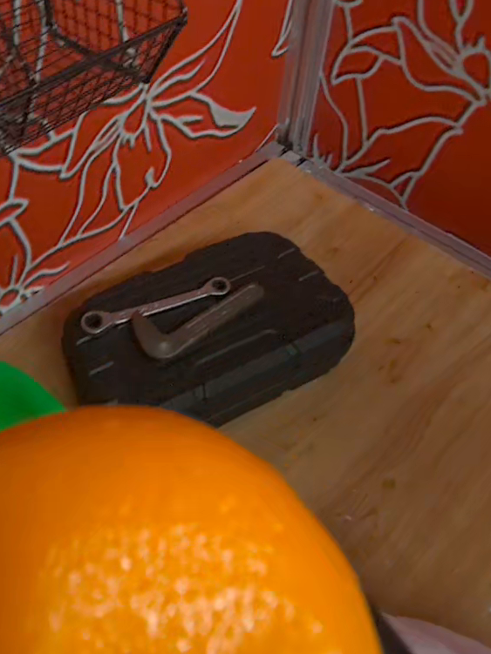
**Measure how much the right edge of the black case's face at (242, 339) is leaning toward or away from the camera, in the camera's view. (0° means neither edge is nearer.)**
Away by 9 degrees

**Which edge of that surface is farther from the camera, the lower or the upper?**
Upper

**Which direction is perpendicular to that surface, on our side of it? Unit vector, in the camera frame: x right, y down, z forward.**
x=0.12, y=-0.62, z=-0.78

